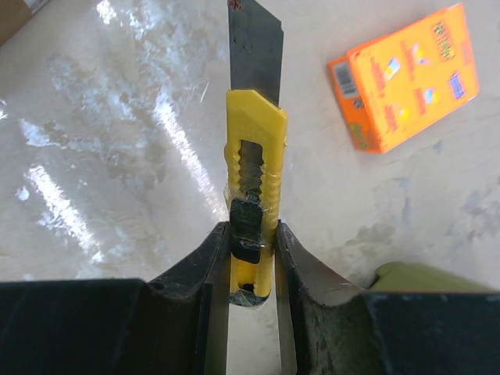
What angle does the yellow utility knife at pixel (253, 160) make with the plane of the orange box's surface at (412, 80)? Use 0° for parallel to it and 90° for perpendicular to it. 23 degrees
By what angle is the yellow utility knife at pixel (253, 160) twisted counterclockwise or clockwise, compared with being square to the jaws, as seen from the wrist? Clockwise by 1 degree
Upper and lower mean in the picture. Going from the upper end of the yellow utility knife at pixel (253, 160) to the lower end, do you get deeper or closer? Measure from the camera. Deeper
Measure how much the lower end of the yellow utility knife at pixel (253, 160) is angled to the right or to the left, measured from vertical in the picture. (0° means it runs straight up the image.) 0 degrees
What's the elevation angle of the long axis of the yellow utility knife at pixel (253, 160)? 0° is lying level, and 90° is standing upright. 23 degrees
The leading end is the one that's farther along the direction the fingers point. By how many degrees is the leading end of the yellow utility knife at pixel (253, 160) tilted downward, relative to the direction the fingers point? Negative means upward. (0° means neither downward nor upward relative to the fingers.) -74
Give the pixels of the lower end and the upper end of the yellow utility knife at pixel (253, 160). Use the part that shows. (252, 305) and (254, 0)
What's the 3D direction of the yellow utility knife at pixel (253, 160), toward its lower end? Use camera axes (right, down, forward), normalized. (0.00, 0.84, 0.55)
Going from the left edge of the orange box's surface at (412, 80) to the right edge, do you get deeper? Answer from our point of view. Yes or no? Yes
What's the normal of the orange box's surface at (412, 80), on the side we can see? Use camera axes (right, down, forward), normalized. (0.35, 0.13, -0.93)
